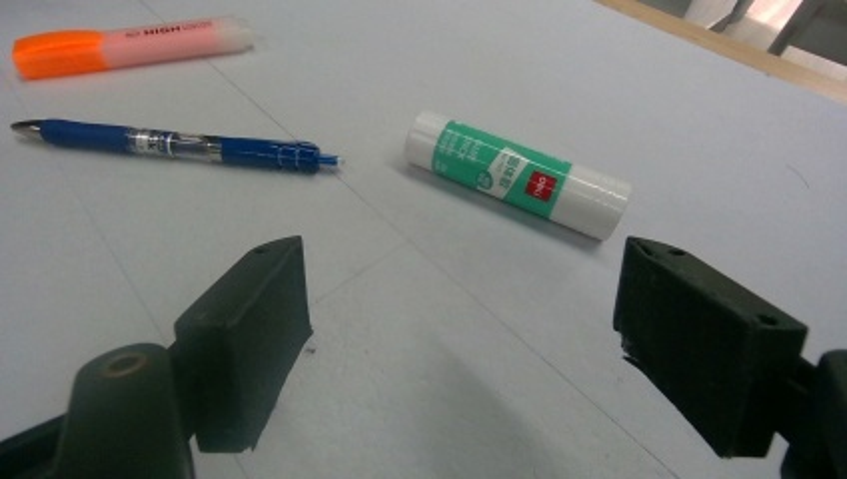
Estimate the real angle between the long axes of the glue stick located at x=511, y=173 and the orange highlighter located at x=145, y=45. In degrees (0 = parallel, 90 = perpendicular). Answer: 52°
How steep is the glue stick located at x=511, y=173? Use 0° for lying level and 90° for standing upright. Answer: 1°
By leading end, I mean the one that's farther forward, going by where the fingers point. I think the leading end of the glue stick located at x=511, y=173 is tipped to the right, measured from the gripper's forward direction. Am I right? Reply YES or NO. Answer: NO
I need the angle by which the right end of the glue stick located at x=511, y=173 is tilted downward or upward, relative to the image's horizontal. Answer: downward by 21°
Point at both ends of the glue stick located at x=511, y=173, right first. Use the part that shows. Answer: x=621, y=214 and x=408, y=134
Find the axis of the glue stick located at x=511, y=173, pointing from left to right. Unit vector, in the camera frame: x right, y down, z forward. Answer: x=0.89, y=0.39, z=-0.25
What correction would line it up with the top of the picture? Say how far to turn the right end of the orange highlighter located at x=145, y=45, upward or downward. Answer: turn it downward by 7°
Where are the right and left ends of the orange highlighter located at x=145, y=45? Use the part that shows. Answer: x=251, y=32 and x=14, y=60
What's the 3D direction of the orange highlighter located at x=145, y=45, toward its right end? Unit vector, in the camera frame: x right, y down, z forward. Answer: x=0.91, y=-0.28, z=0.32
